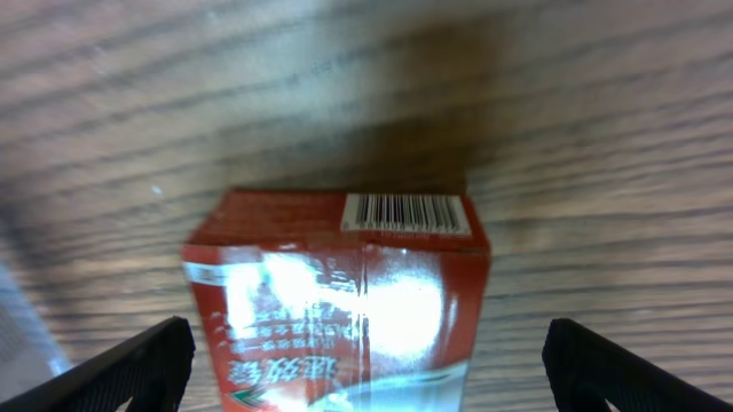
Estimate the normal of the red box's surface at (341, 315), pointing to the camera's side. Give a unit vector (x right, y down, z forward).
[0.01, 0.36, -0.93]
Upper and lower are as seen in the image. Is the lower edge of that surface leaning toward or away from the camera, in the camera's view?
away from the camera
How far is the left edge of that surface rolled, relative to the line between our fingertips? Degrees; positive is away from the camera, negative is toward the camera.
0
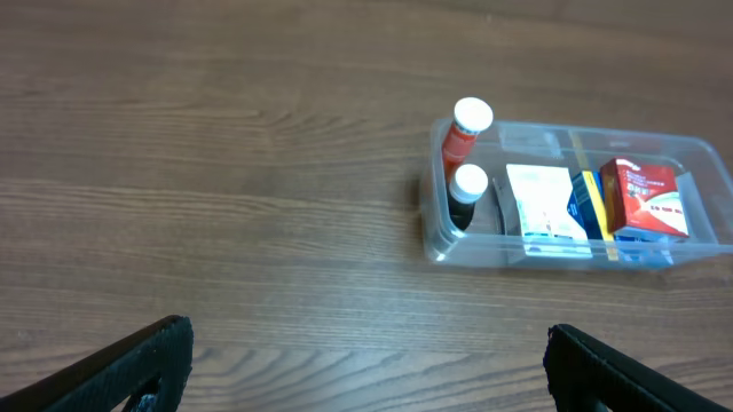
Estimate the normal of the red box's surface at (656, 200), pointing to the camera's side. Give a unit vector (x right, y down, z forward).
[0.15, -0.45, -0.88]
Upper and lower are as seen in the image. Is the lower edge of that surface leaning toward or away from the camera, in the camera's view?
toward the camera
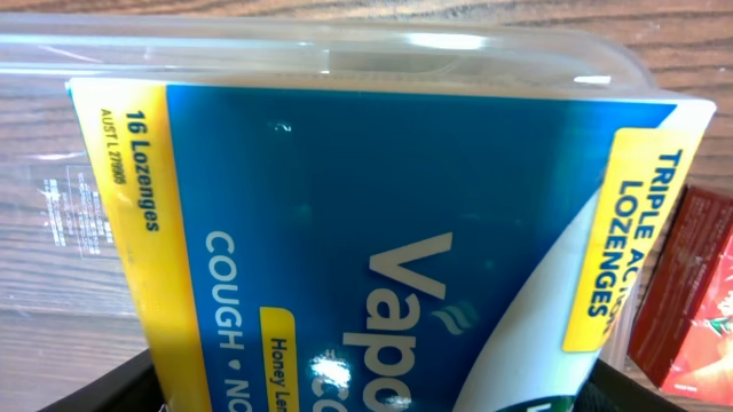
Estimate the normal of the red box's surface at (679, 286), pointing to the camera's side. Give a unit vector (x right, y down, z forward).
[-0.98, -0.20, 0.04]
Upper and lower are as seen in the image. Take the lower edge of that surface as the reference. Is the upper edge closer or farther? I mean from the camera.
farther
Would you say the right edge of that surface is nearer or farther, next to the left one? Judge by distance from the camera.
nearer
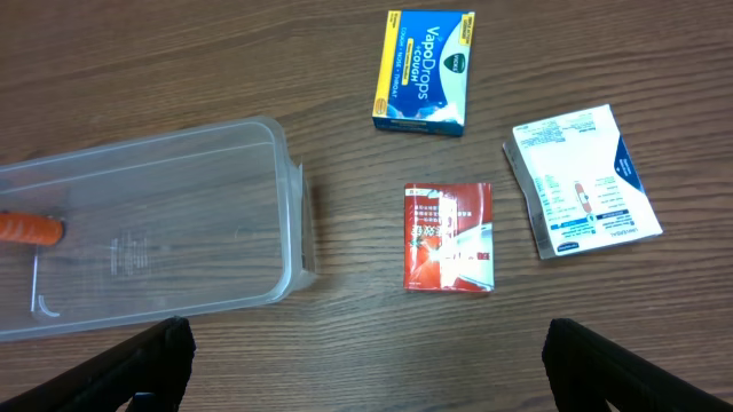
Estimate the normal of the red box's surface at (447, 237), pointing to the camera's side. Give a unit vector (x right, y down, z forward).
[-0.15, -0.22, -0.96]
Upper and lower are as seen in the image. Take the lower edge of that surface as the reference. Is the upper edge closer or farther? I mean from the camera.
farther
